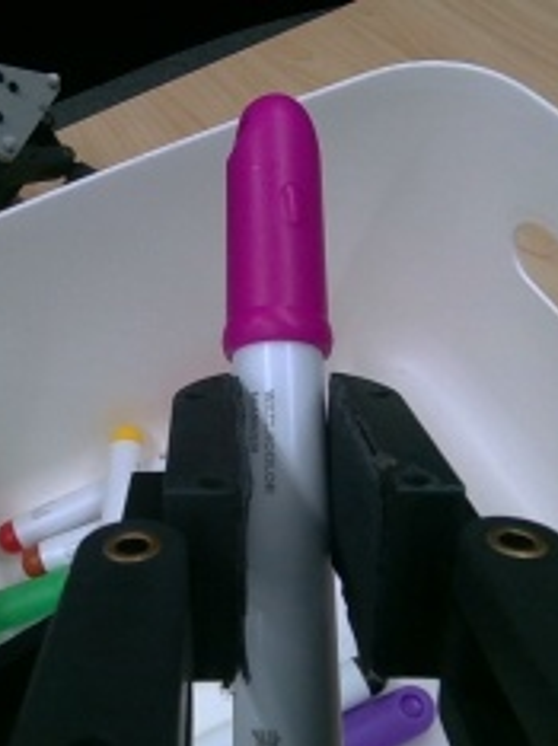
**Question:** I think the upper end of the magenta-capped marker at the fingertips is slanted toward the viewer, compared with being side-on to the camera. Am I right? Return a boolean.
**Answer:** False

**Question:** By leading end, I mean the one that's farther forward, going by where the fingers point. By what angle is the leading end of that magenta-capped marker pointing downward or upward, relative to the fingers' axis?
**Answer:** 55 degrees up

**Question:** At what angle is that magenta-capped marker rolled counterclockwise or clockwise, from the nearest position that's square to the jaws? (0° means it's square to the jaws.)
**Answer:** 1 degree CCW

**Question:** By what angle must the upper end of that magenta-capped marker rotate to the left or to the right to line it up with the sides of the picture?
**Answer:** Turn it 2 degrees right

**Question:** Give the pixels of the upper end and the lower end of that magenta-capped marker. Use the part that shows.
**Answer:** (269, 94) and (279, 356)

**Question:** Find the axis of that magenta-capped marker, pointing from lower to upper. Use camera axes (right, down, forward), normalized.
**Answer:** x=-0.04, y=-0.95, z=0.31

